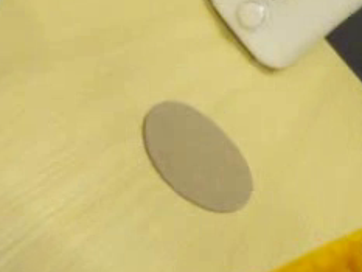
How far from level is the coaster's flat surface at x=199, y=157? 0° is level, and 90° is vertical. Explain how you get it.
Normal (right, down, forward): [0.59, -0.52, -0.61]
Up: [0.58, -0.53, -0.63]
Result: 1°

